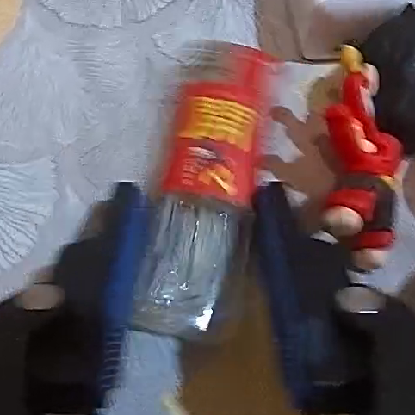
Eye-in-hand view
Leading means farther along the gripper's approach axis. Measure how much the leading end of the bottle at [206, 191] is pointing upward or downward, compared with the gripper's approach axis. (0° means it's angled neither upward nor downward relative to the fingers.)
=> Upward by 43°.
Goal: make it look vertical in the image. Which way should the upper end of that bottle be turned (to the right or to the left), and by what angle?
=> Turn it to the left by 11°.
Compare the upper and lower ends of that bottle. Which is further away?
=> The upper end.
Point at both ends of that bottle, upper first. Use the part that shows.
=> [233, 44] and [177, 337]
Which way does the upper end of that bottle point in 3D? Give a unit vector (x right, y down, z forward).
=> x=0.18, y=-0.94, z=0.28
